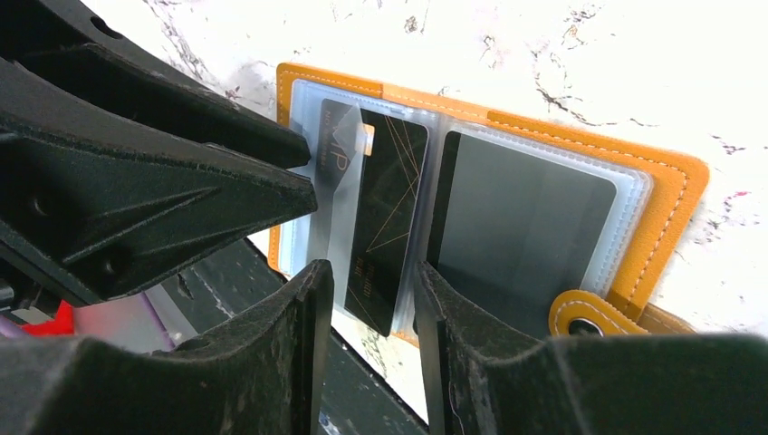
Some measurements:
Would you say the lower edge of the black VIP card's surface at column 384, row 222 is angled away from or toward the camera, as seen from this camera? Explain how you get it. Normal (right, down, forward): [-0.61, 0.22, -0.76]
Result: away from the camera
